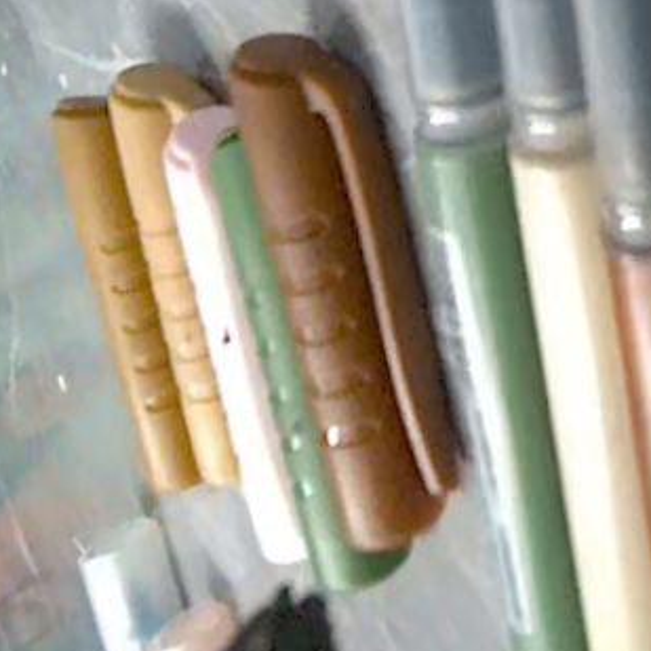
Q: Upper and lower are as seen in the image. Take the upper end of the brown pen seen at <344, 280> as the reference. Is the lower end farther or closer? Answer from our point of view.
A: Farther
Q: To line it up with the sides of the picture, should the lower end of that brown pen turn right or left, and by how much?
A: Turn it left by 13 deg
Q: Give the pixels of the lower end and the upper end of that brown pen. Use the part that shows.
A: <405, 547> and <287, 29>
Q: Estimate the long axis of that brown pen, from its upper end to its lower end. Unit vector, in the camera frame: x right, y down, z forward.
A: [0.25, 0.91, 0.34]
